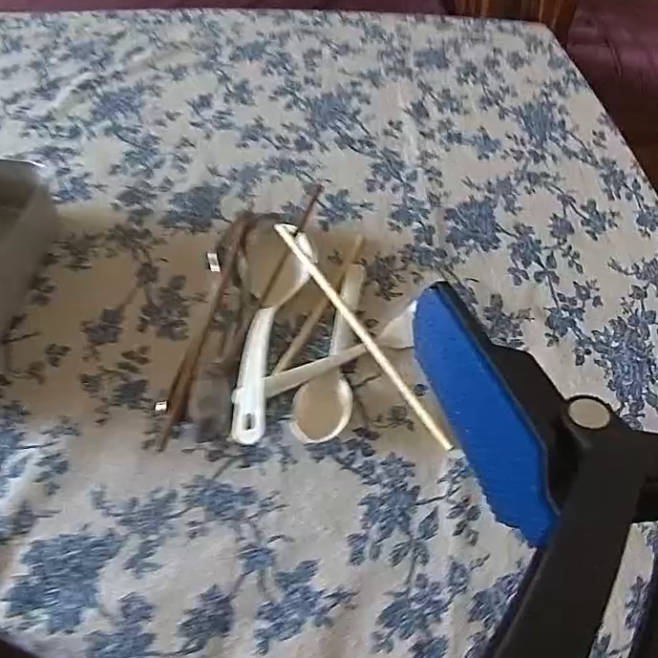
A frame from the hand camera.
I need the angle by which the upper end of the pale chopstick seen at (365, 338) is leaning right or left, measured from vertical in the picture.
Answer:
37° left.
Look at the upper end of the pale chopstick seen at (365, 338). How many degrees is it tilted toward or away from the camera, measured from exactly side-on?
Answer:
18° away from the camera.
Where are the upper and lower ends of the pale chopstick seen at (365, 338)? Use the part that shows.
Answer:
(278, 223) and (450, 451)
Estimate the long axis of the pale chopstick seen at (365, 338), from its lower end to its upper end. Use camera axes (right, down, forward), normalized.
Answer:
x=-0.55, y=-0.76, z=0.34
